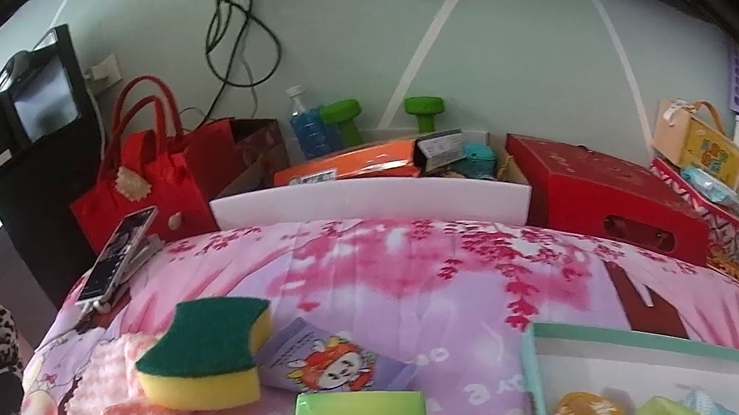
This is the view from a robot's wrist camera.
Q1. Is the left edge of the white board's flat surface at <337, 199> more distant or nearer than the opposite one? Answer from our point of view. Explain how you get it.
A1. Normal (right, down, forward): x=-0.17, y=0.21, z=-0.96
Result: More distant

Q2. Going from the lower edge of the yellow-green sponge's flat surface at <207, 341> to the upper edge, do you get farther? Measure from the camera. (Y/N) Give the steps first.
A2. Normal (right, down, forward): x=0.10, y=-0.98, z=-0.14
Result: Y

